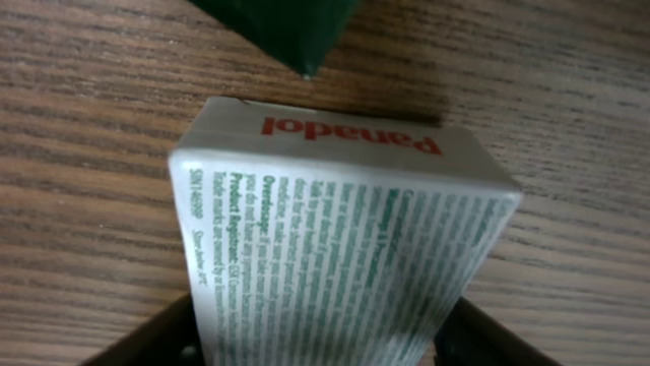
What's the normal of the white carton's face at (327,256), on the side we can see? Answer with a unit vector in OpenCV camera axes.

[0.04, 0.56, -0.83]

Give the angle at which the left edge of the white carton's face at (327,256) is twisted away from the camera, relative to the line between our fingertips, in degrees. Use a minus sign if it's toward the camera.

-3

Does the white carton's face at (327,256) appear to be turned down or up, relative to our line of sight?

Down.

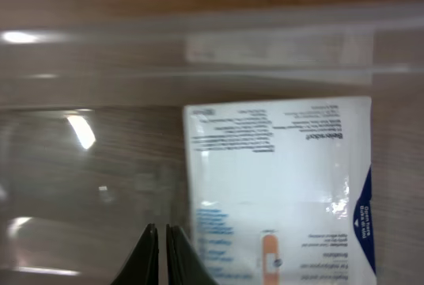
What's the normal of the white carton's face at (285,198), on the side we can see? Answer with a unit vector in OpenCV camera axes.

[-0.05, -0.01, -1.00]

